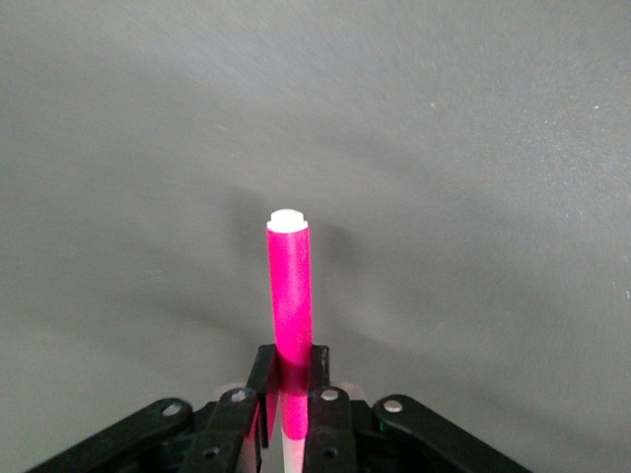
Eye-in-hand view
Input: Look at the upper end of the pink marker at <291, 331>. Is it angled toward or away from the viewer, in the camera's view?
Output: Toward.
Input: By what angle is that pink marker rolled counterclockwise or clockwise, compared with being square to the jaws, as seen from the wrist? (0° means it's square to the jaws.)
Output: 0°.
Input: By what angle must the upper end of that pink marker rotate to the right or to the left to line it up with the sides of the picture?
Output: Turn it right by 2°.
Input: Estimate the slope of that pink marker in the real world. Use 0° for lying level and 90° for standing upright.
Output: 4°.
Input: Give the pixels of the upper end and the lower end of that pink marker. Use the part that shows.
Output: <287, 209> and <297, 472>
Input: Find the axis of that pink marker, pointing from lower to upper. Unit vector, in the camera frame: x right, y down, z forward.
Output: x=-0.02, y=-0.97, z=-0.23
